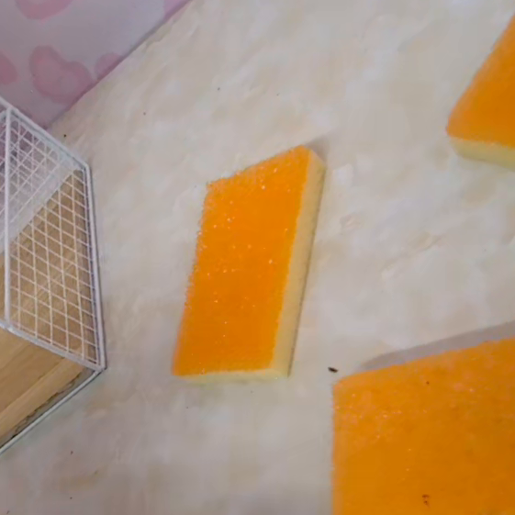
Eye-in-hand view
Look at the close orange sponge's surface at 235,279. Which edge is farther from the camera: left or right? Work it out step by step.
Normal (right, down, forward): (-0.59, -0.43, -0.69)
Result: Left
